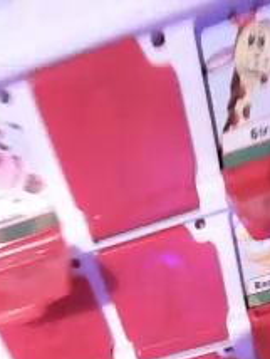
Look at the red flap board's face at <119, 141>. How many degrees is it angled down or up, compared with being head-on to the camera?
down by 18°
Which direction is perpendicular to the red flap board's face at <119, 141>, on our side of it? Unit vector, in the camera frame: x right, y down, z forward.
x=0.11, y=0.36, z=-0.93
